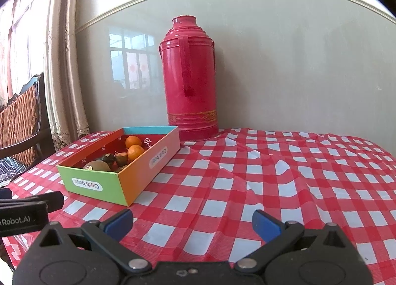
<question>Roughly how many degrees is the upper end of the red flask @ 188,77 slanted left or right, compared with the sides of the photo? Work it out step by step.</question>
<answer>Ends: upper 185,15; lower 191,140
Result: Left by 3 degrees.</answer>
